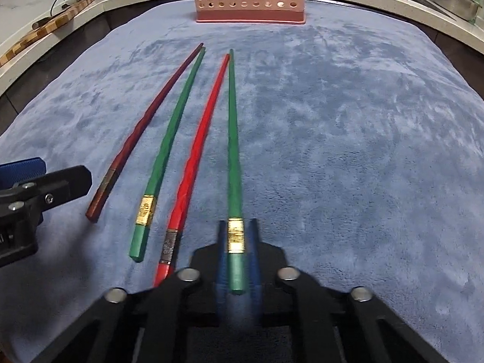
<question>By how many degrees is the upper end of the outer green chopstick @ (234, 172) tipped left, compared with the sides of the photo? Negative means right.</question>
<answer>2</answer>
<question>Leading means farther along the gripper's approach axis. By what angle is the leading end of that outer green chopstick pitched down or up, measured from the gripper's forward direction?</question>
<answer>35° up</answer>
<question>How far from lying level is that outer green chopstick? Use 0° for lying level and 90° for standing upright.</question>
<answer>4°</answer>
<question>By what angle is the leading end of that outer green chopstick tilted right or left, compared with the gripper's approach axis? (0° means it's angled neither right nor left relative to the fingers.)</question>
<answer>2° left</answer>
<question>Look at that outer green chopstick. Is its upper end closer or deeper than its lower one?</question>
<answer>deeper</answer>
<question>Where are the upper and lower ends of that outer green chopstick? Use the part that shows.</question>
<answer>(231, 49) and (237, 294)</answer>
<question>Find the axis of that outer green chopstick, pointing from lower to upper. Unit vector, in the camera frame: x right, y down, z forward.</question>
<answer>(-0.04, -0.80, 0.60)</answer>
